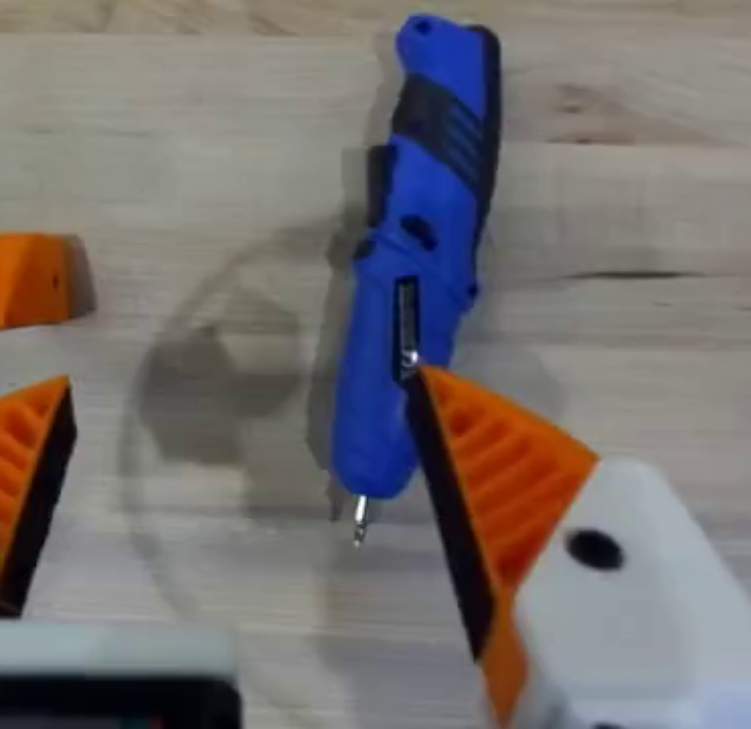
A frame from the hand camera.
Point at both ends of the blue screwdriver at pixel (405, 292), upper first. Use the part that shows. (466, 20) and (349, 541)
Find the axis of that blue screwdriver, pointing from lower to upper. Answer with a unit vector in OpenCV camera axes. (0.21, -0.98, -0.01)
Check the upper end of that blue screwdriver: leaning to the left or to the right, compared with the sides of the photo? to the right
